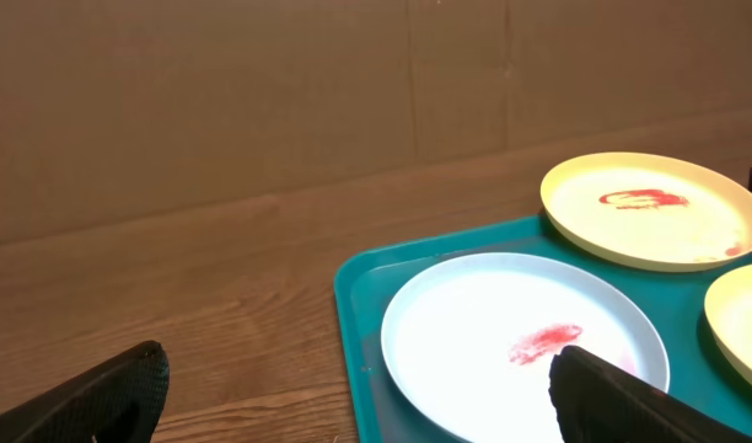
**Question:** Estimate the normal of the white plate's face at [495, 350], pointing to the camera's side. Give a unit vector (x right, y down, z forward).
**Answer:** [-0.12, -0.85, -0.51]

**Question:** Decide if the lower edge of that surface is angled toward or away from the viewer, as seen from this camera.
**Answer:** toward the viewer

